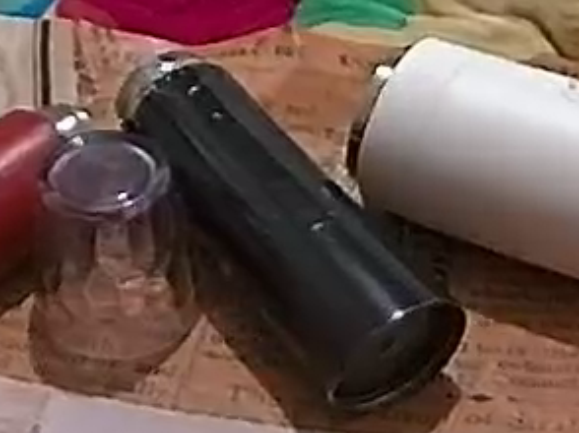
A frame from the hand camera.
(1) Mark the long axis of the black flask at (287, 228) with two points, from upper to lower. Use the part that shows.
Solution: (155, 62) and (423, 388)
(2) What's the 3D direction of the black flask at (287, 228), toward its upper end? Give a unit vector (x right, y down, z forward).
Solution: x=-0.50, y=-0.63, z=0.60
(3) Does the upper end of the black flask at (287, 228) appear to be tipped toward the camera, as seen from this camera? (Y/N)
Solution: N
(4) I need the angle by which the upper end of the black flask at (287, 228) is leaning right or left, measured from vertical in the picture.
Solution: left by 39°
